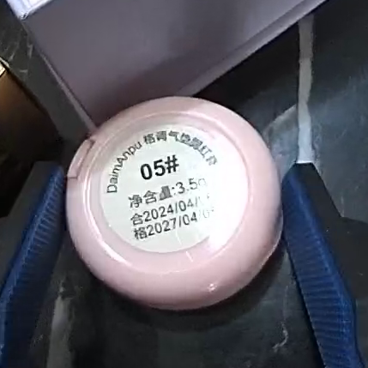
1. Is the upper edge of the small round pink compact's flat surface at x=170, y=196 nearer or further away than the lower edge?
further away
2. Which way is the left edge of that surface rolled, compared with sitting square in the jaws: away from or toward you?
away
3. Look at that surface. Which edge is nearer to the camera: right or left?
right
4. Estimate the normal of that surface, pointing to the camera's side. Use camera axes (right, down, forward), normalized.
[-0.18, -0.29, -0.94]
